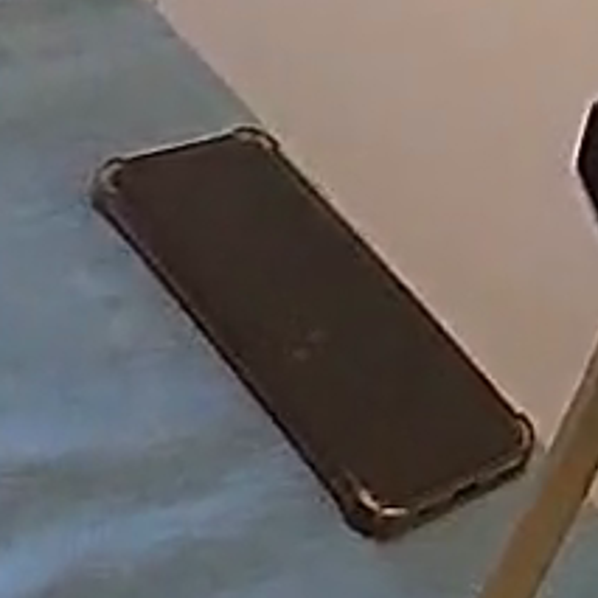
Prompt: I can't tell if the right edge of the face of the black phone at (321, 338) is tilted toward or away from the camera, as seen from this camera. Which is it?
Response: away from the camera

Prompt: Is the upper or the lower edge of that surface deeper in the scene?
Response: the upper edge

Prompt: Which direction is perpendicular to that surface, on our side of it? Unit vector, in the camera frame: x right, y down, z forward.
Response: (0.34, -0.71, -0.62)

